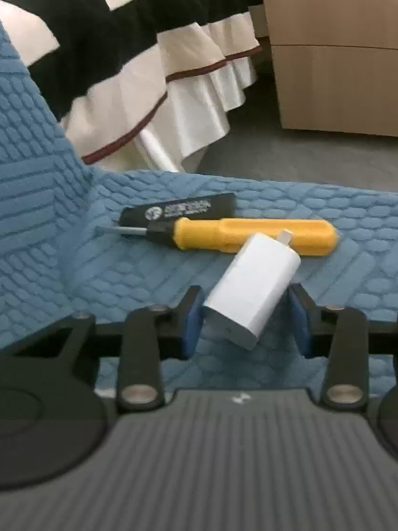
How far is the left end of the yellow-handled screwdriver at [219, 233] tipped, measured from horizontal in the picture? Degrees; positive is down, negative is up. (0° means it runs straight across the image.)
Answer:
1
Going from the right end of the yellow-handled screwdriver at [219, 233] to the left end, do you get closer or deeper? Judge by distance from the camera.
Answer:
deeper
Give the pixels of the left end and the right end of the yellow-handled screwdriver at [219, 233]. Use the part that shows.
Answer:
[102, 233] and [337, 230]
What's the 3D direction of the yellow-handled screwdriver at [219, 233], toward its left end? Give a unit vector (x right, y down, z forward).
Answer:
(-0.91, -0.02, 0.41)
